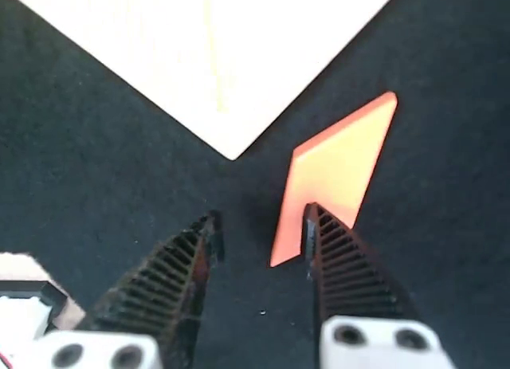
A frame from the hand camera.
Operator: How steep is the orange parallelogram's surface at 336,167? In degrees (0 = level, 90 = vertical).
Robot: 2°
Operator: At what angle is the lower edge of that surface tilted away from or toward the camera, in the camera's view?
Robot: 27° away from the camera
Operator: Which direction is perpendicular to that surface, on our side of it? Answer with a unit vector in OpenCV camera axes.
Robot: x=-0.06, y=0.49, z=-0.87
